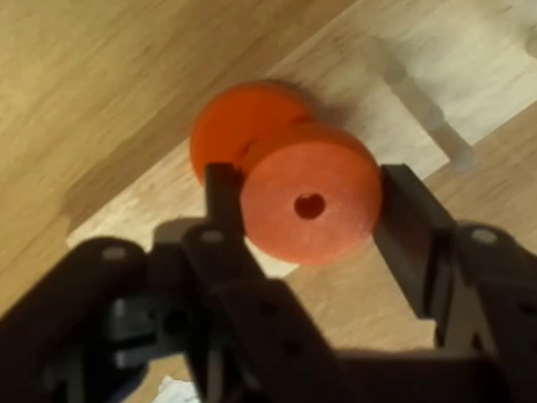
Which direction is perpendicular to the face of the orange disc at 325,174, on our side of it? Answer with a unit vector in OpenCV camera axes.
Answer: x=0.11, y=0.37, z=-0.92
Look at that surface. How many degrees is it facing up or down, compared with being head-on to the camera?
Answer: 20 degrees down
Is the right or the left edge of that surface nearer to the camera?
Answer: the left edge
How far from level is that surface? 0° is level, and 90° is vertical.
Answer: 6 degrees
